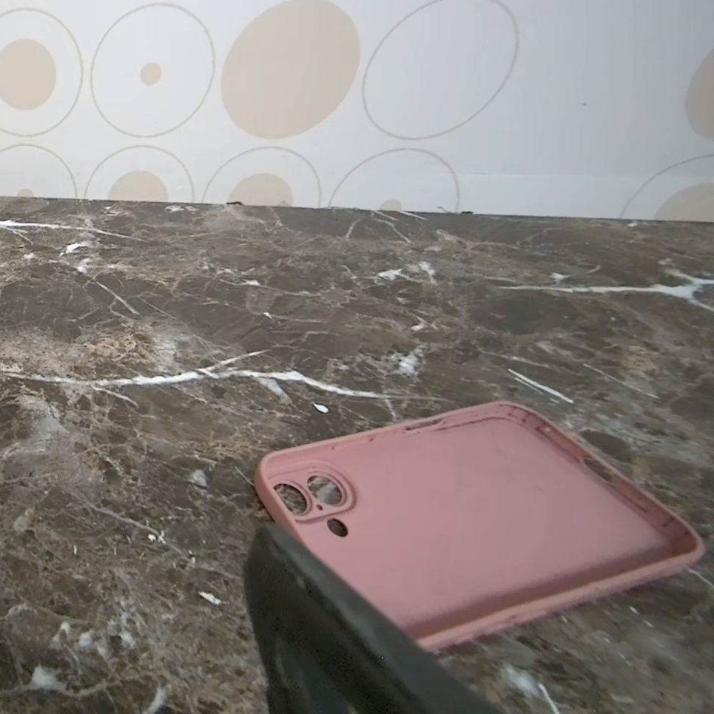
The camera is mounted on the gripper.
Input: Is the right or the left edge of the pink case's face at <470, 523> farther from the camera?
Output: right
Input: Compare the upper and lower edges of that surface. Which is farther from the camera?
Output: upper
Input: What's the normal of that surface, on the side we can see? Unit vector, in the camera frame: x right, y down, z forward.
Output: (0.34, -0.73, -0.59)
